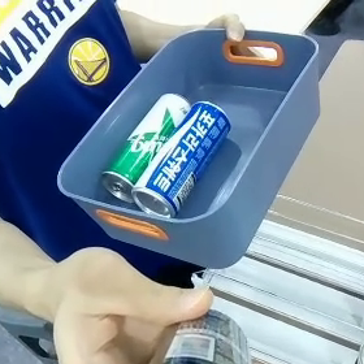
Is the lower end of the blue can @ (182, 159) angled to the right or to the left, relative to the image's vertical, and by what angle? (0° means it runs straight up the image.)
left by 34 degrees
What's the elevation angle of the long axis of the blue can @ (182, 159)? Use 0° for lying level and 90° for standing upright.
0 degrees
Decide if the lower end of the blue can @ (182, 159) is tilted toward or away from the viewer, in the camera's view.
toward
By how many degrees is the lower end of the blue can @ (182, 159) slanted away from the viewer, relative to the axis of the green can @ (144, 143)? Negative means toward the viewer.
-2
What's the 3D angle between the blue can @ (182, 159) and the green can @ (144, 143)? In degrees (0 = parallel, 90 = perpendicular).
2 degrees
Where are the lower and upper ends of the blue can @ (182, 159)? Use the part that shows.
(147, 213) and (218, 107)
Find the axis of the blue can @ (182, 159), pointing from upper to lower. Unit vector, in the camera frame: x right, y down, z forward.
x=-0.48, y=0.75, z=-0.45
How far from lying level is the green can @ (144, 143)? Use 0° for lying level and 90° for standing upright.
1 degree
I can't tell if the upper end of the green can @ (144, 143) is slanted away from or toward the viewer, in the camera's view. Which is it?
away
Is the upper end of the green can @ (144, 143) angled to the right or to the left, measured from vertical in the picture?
right
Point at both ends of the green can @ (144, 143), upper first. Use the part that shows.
(180, 95) and (109, 192)
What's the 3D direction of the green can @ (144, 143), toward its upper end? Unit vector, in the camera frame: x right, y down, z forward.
x=0.50, y=-0.76, z=0.41
